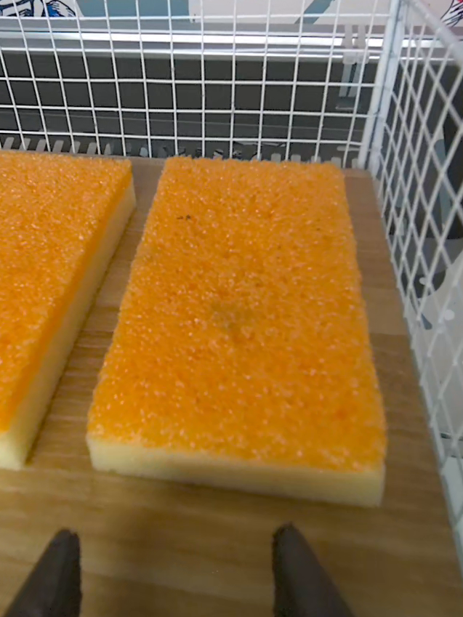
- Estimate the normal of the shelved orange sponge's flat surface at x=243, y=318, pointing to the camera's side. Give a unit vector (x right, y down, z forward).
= x=0.05, y=-0.69, z=-0.73
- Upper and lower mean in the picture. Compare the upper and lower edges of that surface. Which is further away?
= the upper edge
